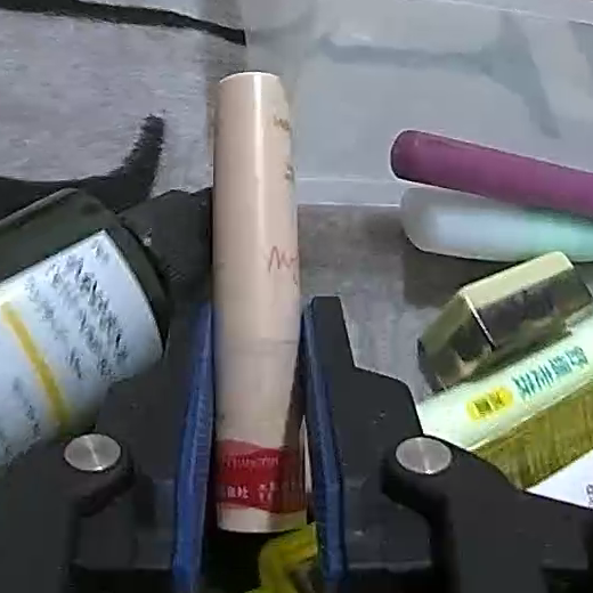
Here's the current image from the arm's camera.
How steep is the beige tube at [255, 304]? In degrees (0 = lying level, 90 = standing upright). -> 17 deg
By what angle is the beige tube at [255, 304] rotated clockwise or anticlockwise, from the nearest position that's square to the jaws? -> anticlockwise by 1 deg
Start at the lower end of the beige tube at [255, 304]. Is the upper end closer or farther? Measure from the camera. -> farther
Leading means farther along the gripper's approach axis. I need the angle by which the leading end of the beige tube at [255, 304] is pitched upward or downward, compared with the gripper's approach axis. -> upward by 50 deg
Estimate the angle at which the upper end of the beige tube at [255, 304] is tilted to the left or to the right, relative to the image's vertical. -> to the left by 1 deg
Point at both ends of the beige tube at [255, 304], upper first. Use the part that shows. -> [253, 72] and [258, 535]
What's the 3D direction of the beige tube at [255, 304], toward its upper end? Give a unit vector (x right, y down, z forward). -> x=-0.03, y=-0.98, z=0.22
